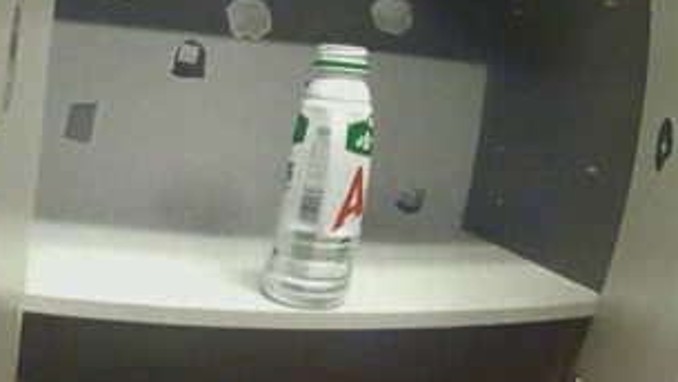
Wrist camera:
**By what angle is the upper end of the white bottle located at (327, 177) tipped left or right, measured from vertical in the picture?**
8° right.

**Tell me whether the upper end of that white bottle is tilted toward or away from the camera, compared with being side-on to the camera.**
Toward.

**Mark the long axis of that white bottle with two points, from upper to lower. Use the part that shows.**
(340, 45) and (304, 309)

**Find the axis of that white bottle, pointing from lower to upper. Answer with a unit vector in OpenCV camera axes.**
[0.11, -0.98, -0.15]

